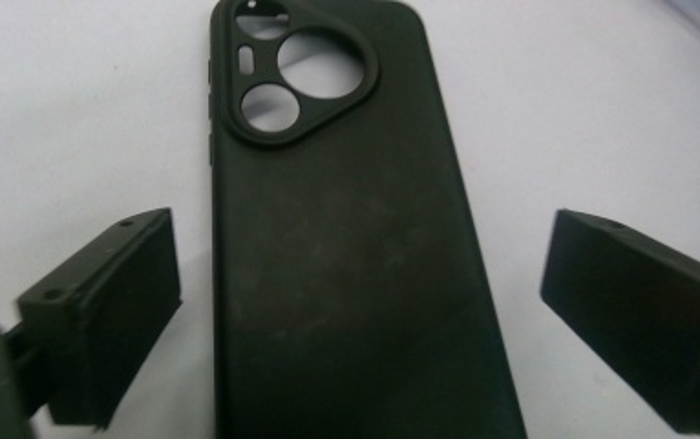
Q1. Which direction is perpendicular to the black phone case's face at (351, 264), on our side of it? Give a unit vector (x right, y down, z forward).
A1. (0.20, -0.34, -0.92)

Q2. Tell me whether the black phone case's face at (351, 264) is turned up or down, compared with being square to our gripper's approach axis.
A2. Up.

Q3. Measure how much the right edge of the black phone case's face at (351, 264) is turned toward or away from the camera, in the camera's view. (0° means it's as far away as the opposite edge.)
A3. Away by 12°.

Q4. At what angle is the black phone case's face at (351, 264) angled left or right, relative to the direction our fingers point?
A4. Right by 9°.

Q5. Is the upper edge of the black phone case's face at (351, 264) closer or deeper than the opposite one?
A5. Deeper.

